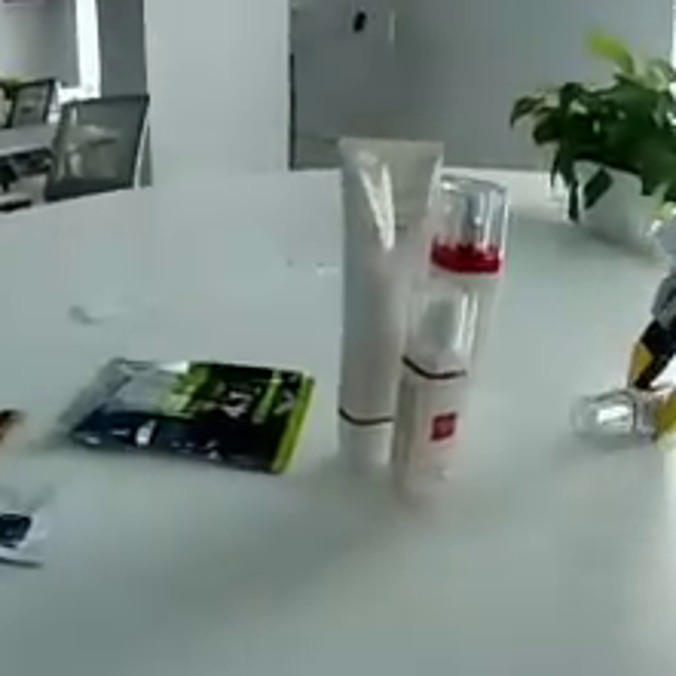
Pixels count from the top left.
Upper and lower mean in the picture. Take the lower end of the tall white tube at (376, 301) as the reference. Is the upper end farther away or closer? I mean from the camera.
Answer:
closer
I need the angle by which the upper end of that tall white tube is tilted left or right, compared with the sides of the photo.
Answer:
right by 6 degrees
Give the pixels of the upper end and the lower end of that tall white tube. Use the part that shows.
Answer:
(390, 137) and (357, 466)
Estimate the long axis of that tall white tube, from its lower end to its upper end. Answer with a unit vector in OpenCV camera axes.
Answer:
[0.08, -0.92, -0.38]
